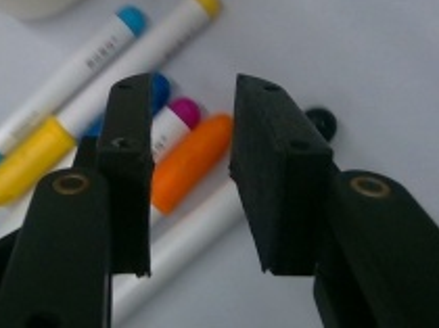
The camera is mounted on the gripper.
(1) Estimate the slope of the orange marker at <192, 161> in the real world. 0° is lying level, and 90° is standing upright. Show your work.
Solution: Ends: lower <152, 204>; upper <231, 118>
Axis, upper to lower (right, down, forward): [-0.67, 0.74, -0.06]
Up: [-0.04, -0.12, -0.99]
Result: 0 deg
